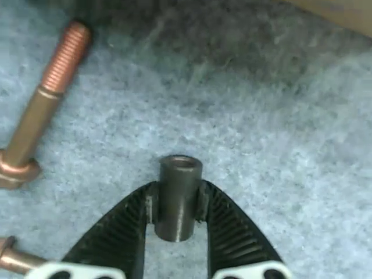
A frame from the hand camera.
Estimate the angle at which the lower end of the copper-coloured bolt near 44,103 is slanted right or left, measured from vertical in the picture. left by 25°
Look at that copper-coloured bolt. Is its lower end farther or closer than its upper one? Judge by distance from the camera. farther
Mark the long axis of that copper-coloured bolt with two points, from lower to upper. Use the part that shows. 4,188 and 82,24
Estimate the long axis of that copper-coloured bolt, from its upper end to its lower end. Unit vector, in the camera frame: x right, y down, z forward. x=-0.54, y=0.80, z=0.27
